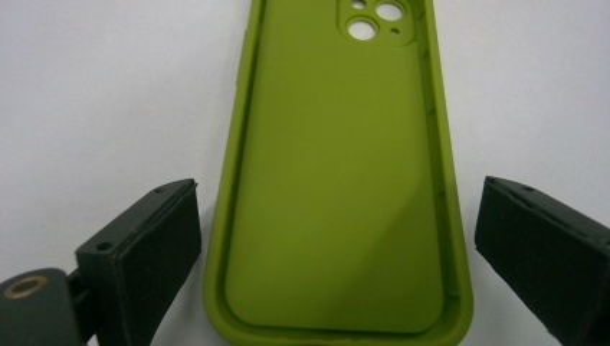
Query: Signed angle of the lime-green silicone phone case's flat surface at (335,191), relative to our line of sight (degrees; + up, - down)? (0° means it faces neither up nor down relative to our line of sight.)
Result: 19
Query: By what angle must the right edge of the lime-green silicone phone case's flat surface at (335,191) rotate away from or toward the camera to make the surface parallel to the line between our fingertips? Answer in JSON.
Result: {"turn": "toward", "degrees": 2}
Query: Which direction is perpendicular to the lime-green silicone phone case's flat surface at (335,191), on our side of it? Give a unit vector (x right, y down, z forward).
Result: x=0.03, y=-0.37, z=-0.93
